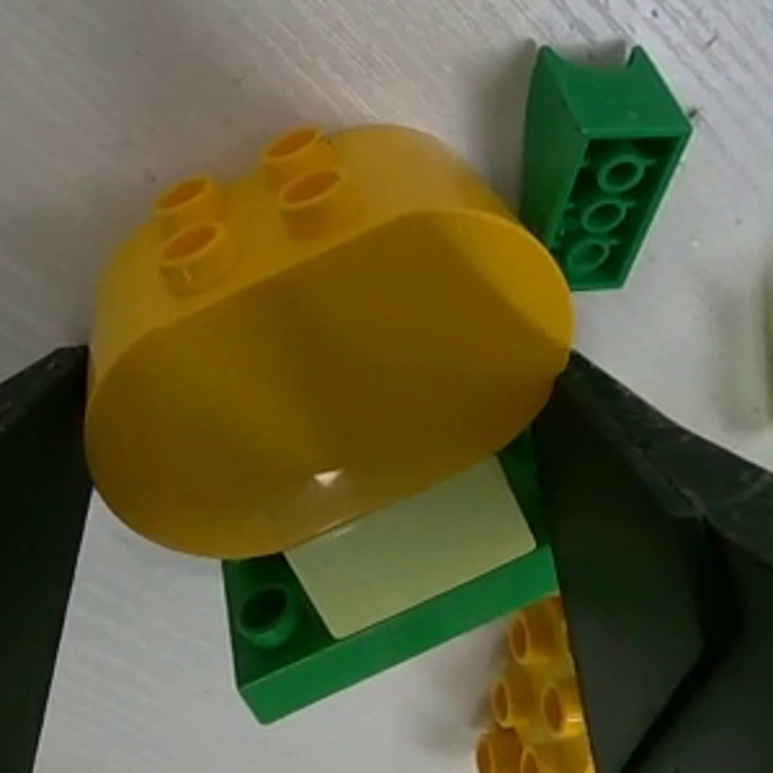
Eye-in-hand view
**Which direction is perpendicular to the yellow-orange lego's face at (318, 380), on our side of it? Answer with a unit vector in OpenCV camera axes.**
x=0.21, y=0.57, z=-0.80

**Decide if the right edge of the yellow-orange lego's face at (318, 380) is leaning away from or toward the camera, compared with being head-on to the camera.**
away from the camera

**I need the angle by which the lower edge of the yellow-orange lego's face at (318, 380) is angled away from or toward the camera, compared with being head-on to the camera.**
35 degrees away from the camera

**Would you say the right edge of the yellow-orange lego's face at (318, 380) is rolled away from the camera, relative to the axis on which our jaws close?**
yes

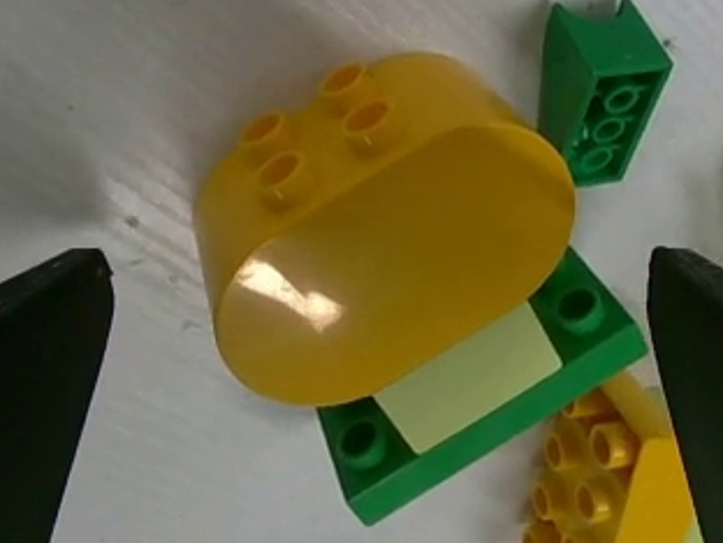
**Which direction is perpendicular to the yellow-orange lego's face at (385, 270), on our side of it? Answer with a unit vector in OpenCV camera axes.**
x=0.25, y=0.55, z=-0.80

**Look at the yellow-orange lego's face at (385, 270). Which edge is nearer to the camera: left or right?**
the left edge

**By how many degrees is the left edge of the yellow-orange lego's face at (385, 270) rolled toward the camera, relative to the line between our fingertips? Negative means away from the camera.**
17

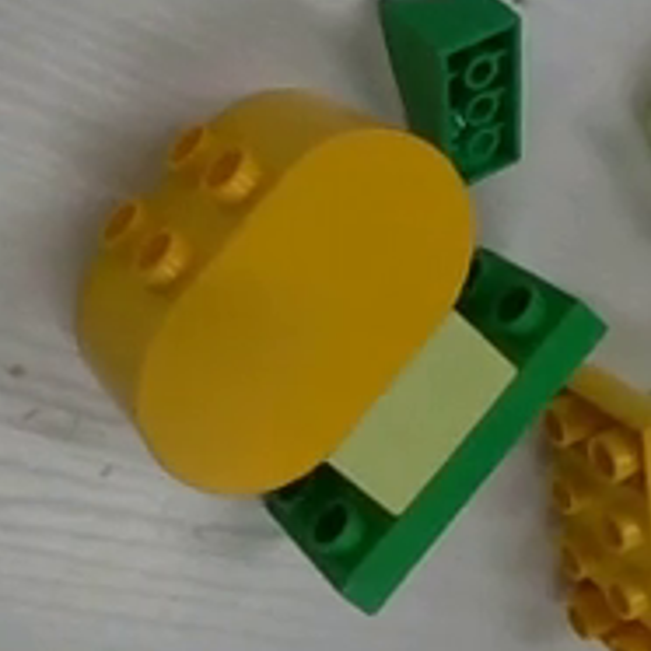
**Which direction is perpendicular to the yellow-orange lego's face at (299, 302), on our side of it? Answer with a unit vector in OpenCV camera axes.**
x=0.42, y=0.36, z=-0.83

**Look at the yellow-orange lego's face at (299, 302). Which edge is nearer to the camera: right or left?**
the left edge

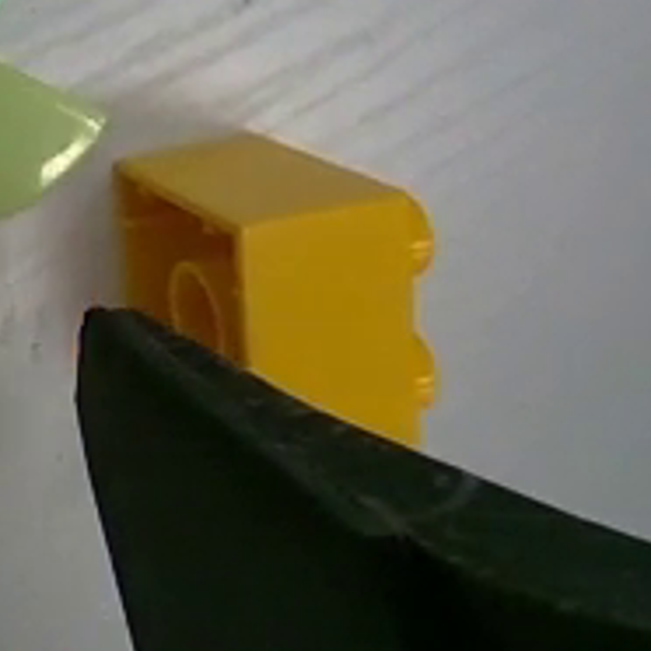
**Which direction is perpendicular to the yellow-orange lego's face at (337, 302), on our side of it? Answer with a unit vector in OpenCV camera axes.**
x=0.54, y=0.26, z=-0.80

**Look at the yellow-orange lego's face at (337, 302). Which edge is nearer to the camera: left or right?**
the left edge

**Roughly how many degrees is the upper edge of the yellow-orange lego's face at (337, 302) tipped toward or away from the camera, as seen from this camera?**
17 degrees toward the camera

